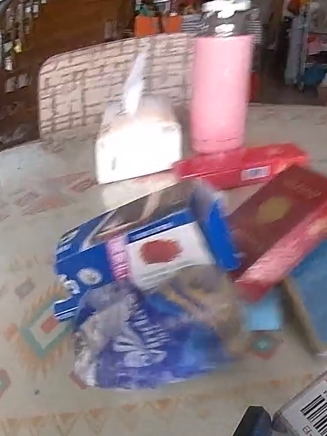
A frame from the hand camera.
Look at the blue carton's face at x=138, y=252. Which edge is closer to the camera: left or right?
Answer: right
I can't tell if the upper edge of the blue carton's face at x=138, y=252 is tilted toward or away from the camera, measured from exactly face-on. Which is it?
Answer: toward
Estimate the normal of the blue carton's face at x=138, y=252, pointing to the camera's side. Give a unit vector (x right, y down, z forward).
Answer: (-0.18, 0.54, -0.82)
